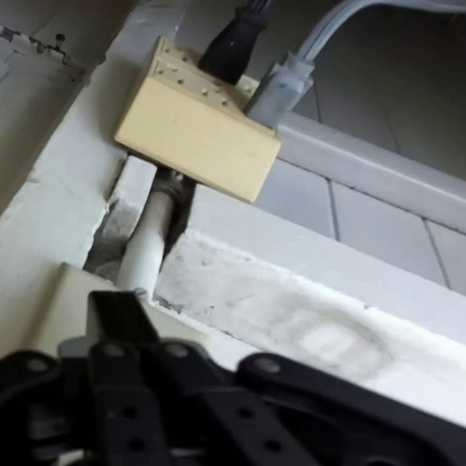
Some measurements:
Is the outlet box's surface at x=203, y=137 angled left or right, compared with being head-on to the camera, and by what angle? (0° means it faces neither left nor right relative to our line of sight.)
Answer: right by 19°
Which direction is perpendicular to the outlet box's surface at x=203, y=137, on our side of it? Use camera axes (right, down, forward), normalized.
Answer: (0.37, -0.05, -0.93)
